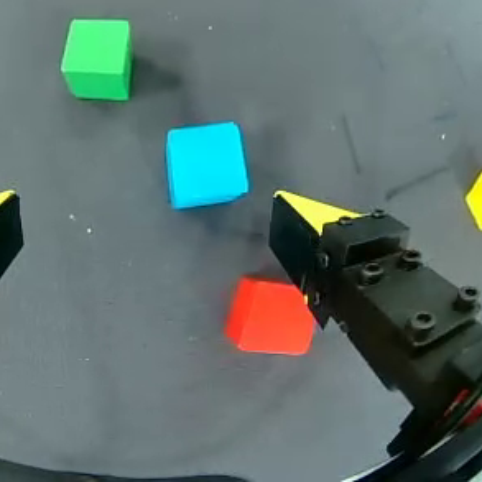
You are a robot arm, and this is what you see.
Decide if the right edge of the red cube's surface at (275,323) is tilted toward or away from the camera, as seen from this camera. Away
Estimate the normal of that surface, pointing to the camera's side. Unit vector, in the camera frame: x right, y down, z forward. (0.20, 0.00, -0.98)
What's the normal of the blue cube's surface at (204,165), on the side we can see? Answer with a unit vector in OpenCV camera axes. (0.22, -0.01, -0.97)
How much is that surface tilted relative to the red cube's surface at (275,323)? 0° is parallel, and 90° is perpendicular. 2 deg
